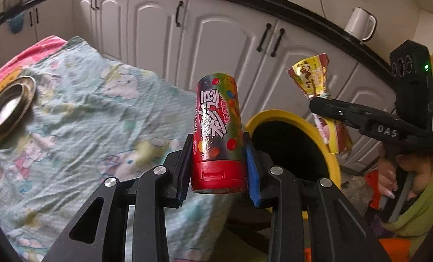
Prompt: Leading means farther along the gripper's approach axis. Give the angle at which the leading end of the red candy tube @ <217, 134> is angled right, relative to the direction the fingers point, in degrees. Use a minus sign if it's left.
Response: 0

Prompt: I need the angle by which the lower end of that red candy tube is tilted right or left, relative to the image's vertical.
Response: 0°

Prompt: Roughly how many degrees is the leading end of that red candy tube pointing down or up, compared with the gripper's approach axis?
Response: 35° up

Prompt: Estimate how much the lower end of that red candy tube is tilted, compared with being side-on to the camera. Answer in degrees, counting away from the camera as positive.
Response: -32

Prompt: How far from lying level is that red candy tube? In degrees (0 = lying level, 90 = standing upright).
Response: 10°

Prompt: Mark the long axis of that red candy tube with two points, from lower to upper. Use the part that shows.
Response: <217, 194> and <217, 73>

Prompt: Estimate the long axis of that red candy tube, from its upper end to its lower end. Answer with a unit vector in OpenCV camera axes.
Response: x=0.00, y=0.88, z=-0.48

